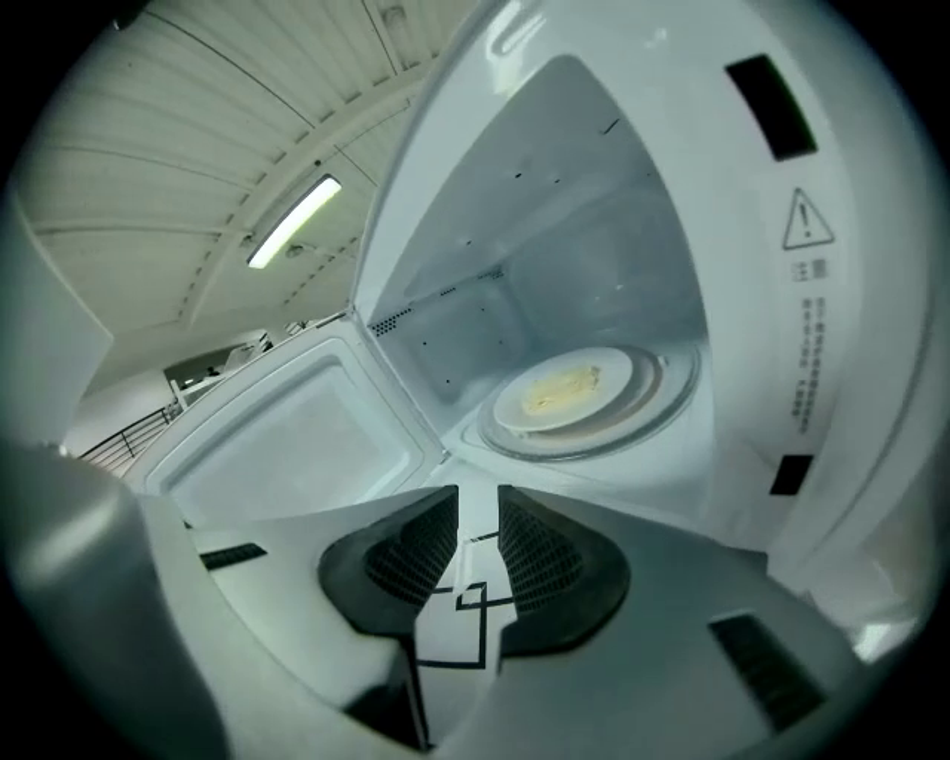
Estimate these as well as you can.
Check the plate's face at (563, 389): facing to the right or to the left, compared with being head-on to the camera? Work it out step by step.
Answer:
Normal (right, down, forward): (-0.51, -0.80, -0.30)
Result: left
